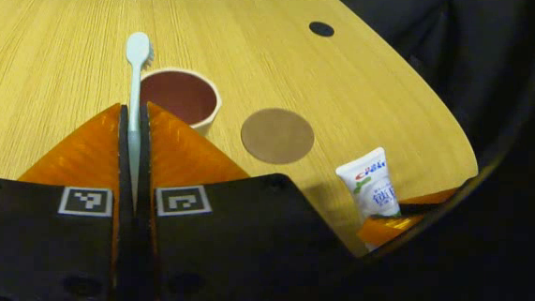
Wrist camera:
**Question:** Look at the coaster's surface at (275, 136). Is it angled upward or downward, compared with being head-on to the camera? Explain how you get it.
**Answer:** Normal (right, down, forward): x=0.35, y=-0.44, z=-0.83
Result: upward

